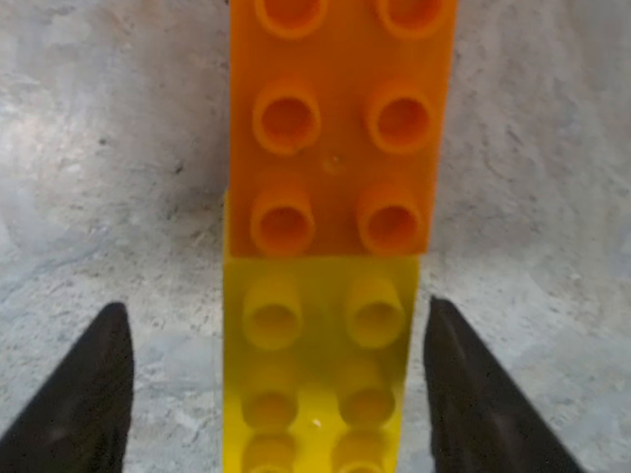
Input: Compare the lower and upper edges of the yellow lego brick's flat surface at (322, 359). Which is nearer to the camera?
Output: upper
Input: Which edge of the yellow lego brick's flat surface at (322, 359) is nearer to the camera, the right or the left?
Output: left
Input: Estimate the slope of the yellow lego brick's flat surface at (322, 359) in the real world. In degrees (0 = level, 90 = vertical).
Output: 2°
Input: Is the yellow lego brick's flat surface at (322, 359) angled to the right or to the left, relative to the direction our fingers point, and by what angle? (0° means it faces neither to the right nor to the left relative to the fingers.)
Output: right by 3°
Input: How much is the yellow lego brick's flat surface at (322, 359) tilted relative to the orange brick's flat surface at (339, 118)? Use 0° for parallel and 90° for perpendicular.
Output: 2°
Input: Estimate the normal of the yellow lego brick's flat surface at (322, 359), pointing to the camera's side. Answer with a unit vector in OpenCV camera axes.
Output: x=0.11, y=0.57, z=-0.81
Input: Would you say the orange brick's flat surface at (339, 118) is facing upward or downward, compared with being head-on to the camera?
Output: down
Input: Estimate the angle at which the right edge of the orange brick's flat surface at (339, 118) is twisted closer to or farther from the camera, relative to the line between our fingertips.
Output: farther by 4°
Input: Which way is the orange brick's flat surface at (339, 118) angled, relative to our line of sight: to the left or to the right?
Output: right
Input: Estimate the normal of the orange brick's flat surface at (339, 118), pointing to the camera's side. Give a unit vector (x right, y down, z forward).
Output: x=0.12, y=0.59, z=-0.80
